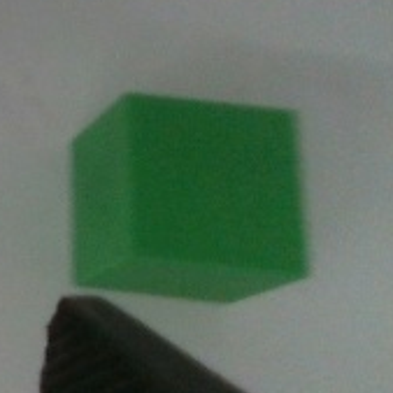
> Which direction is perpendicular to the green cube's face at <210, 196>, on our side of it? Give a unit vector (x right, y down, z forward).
x=0.36, y=-0.26, z=-0.90
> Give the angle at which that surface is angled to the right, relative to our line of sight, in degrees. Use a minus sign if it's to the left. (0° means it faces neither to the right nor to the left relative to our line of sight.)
23
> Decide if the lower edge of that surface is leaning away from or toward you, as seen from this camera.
Toward
